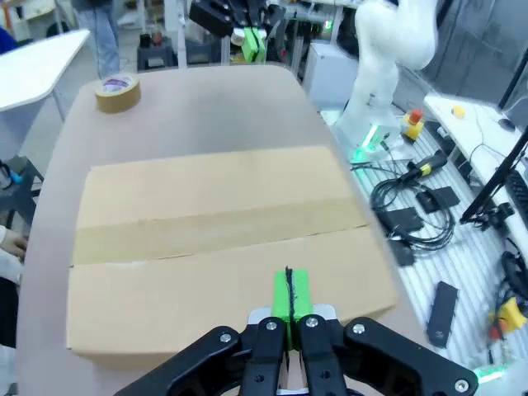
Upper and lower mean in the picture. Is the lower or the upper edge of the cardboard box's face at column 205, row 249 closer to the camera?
Lower.
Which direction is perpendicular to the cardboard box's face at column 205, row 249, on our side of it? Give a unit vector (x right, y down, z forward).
[0.10, -0.62, -0.77]
